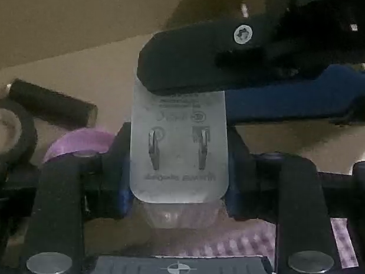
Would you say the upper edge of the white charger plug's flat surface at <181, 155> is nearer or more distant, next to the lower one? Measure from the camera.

More distant.

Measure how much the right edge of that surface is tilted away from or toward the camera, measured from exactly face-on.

4 degrees toward.

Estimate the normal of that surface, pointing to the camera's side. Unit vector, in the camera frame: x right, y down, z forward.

x=-0.07, y=-0.31, z=-0.95

